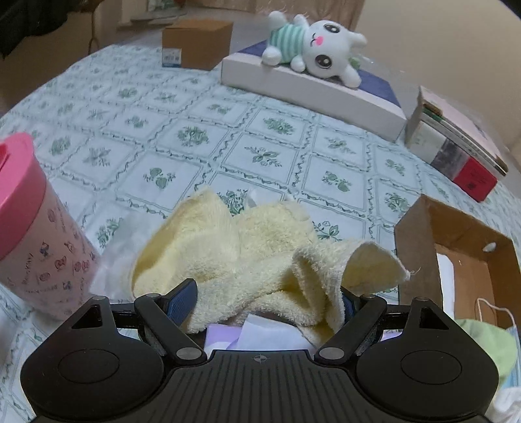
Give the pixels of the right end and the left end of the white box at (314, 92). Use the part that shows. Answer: (403, 128) and (220, 70)
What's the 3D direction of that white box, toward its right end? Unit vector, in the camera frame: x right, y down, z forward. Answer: x=0.94, y=0.32, z=-0.09
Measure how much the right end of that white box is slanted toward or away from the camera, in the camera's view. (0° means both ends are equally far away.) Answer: toward by 2 deg
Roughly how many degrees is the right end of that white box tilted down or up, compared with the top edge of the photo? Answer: down by 18 deg
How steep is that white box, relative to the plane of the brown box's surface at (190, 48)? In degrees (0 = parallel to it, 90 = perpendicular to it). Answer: 8 deg
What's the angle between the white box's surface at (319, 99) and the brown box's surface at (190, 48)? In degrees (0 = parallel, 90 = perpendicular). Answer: 10 deg
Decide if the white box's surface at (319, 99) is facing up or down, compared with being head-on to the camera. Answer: down
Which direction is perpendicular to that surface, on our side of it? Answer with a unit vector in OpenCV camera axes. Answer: x=-0.29, y=0.61, z=-0.74
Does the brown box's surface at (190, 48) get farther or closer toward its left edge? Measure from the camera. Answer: farther
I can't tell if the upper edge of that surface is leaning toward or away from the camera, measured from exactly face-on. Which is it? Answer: toward
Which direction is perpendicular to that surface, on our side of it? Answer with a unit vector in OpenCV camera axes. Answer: x=-0.16, y=0.71, z=-0.68
